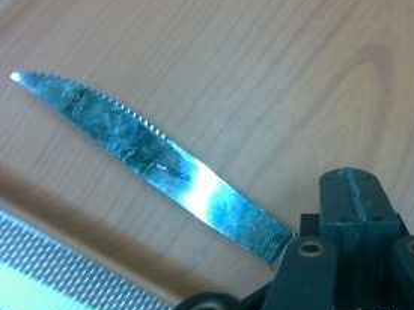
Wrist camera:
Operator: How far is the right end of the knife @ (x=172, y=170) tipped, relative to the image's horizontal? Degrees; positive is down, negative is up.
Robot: 36
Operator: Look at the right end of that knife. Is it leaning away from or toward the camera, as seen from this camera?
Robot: Toward the camera
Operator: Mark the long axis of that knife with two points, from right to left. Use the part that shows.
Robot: (x=282, y=251) and (x=24, y=63)
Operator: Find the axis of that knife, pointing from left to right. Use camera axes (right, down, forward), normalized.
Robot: x=0.75, y=0.56, z=-0.35
